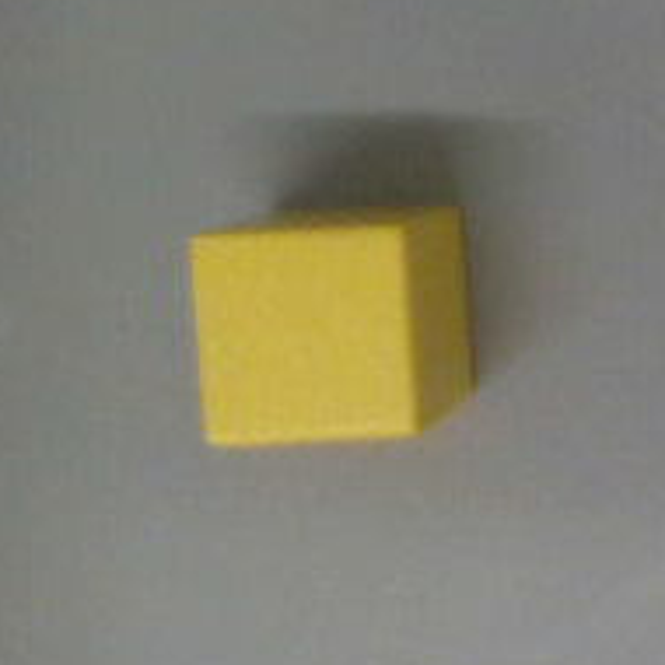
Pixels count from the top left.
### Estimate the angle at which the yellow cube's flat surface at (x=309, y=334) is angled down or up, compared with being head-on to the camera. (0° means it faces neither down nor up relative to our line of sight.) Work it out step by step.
Normal (right, down, forward): [-0.26, 0.14, -0.96]
Result: 9 degrees down.

